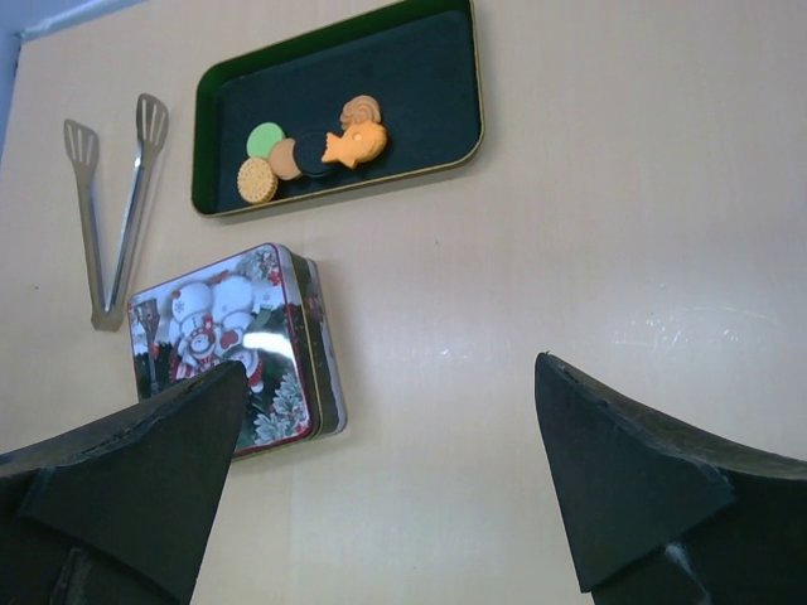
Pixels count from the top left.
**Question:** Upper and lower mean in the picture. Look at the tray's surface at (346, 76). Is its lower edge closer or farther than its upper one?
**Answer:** closer

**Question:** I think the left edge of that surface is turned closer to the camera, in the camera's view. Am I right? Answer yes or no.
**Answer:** no

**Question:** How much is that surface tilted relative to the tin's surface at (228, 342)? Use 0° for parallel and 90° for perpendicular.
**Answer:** 2°

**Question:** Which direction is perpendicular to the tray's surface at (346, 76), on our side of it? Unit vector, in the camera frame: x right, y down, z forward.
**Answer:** [-0.35, -0.19, -0.92]

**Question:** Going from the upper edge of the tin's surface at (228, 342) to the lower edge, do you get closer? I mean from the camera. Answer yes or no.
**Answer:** yes

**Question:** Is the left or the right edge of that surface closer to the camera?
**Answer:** the right edge

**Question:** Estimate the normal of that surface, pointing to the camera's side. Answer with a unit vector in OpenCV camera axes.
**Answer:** [-0.31, -0.18, -0.93]

